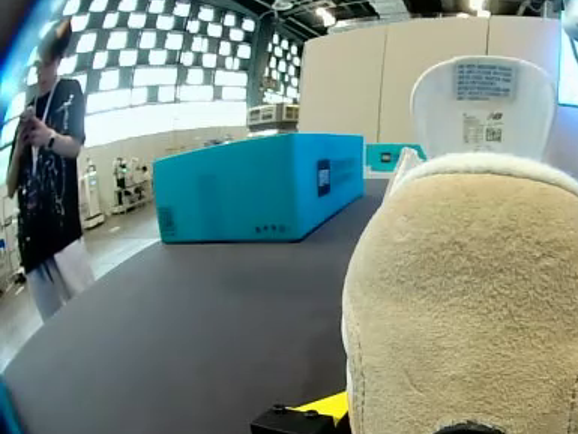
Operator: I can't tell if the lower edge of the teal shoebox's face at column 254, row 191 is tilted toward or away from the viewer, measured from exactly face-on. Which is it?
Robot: away
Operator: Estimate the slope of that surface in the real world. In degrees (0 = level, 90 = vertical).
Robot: 89°
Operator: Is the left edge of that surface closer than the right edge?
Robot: no
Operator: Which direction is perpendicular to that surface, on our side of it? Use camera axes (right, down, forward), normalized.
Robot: (-0.43, 0.27, -0.86)
